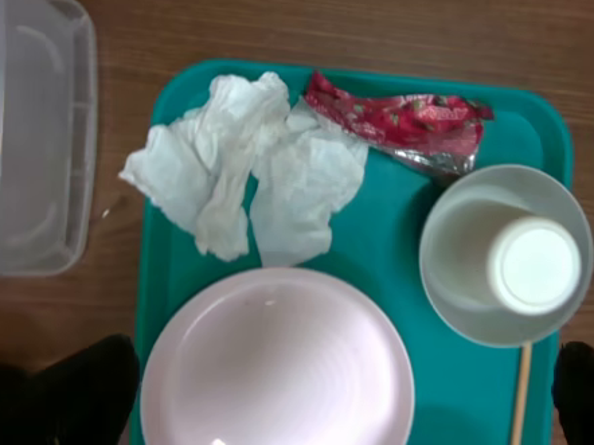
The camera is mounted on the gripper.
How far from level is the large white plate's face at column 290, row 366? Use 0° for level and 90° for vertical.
2 deg.
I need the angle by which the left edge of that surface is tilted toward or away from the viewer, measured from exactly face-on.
Away by 1 deg.
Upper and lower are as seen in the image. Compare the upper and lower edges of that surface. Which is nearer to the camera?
Upper.
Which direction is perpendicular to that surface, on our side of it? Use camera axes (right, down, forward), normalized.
x=-0.01, y=0.09, z=-1.00
